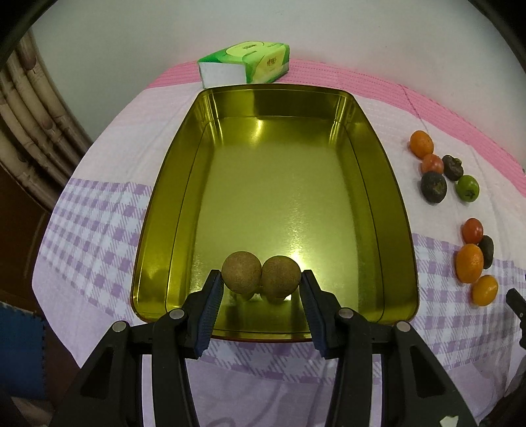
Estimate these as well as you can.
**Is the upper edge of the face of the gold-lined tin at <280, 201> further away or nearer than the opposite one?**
further away

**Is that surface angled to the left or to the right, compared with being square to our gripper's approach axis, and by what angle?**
4 degrees to the left

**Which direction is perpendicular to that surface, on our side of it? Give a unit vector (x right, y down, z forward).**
(-0.03, -0.46, -0.89)

